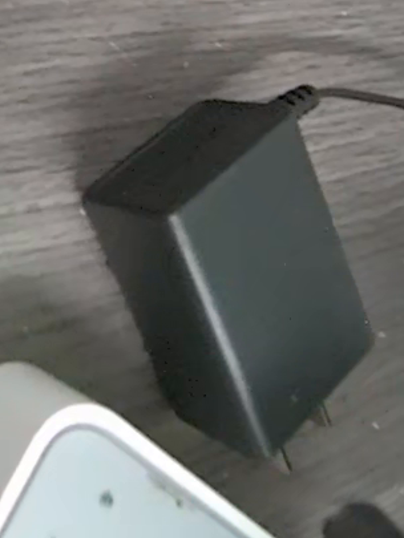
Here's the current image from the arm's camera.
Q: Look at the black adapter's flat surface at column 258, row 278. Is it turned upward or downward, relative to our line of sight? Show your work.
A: Normal (right, down, forward): x=0.65, y=0.18, z=-0.74
Result: downward
